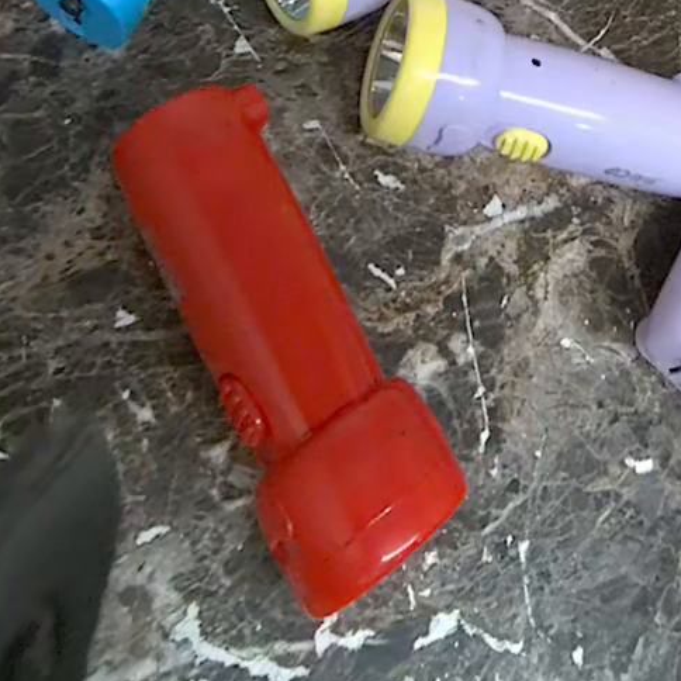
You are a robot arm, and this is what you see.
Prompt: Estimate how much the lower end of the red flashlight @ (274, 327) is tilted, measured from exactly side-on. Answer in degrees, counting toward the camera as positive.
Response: 5

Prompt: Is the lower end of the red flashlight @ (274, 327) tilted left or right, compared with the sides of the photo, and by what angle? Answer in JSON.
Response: {"direction": "right", "degrees": 26}

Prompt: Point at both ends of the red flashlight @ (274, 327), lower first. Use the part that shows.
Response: (391, 572) and (166, 102)

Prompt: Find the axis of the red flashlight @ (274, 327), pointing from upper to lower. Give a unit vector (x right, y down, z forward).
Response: [0.50, 0.86, -0.05]

